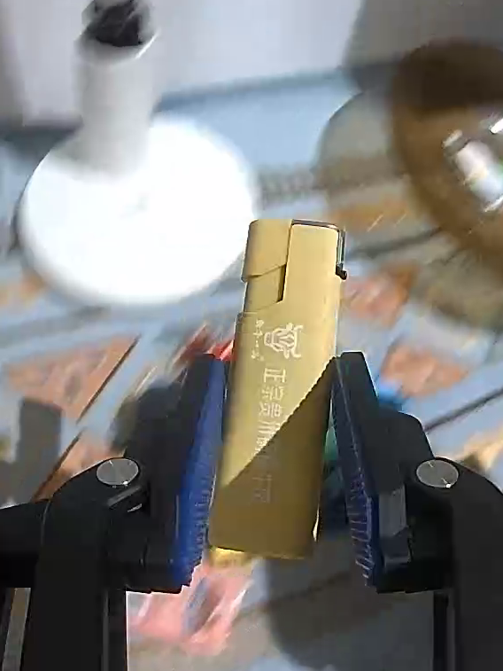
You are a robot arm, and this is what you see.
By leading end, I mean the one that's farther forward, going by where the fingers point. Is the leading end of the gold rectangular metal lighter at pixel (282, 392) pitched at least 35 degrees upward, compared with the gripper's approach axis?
yep
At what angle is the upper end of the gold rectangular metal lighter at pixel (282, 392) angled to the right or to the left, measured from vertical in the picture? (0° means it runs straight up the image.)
to the right by 7 degrees
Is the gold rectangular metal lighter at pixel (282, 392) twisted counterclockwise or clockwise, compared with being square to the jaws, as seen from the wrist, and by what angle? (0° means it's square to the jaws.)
clockwise by 9 degrees
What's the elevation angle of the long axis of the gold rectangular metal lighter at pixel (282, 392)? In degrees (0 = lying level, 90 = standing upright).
17 degrees
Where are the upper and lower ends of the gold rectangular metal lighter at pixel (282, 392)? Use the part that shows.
(303, 220) and (259, 561)
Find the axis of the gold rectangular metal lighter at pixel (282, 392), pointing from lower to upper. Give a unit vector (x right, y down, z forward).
[0.14, -0.97, 0.18]
